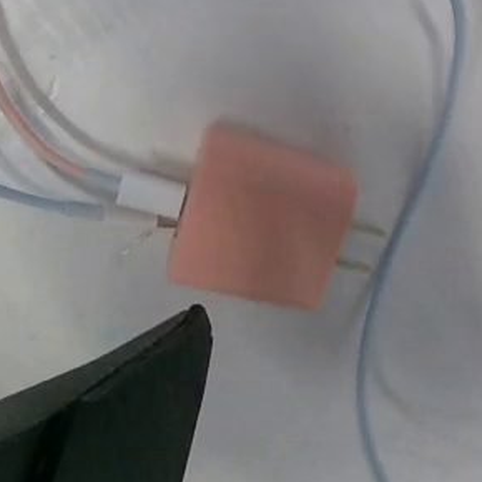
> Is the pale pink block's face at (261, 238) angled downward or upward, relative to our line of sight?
Downward
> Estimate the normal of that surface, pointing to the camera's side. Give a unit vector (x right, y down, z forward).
(0.05, 0.36, -0.93)
